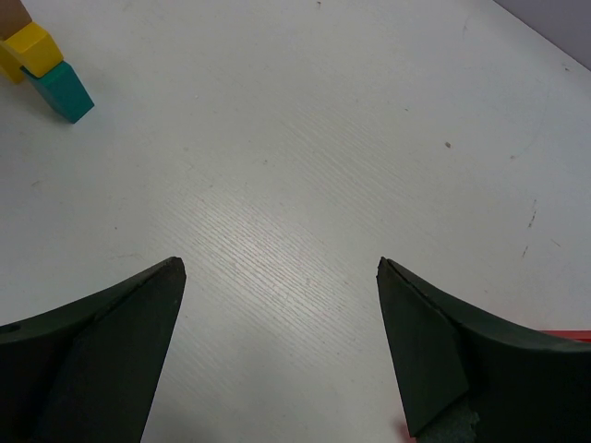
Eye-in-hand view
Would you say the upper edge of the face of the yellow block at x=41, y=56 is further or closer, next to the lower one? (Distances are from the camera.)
closer
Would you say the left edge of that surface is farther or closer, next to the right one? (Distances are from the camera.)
closer
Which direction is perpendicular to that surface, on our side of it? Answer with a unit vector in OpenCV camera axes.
x=0.80, y=0.60, z=-0.10
